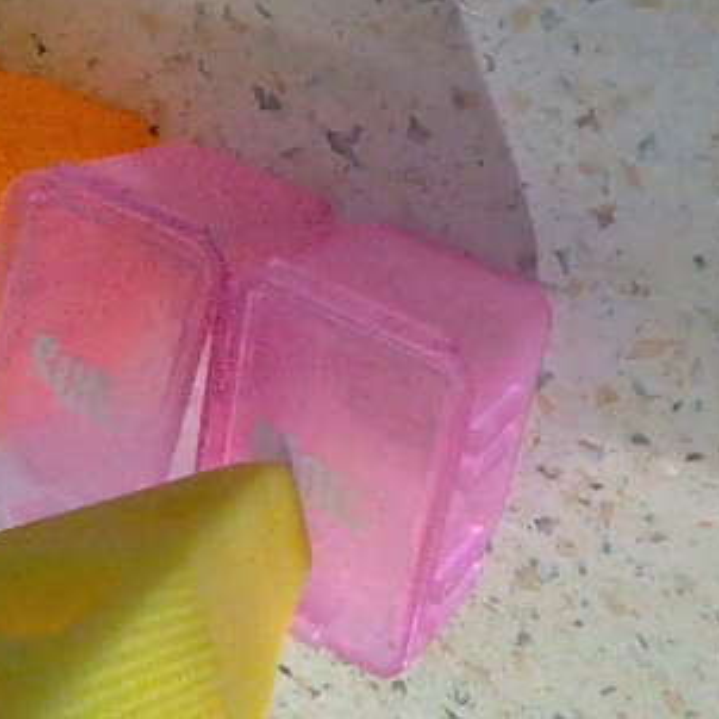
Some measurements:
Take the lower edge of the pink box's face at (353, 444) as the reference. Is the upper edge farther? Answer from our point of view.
no
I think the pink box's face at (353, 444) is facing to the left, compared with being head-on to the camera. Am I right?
yes
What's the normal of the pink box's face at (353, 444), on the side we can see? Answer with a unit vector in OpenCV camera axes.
x=-0.47, y=0.31, z=-0.83
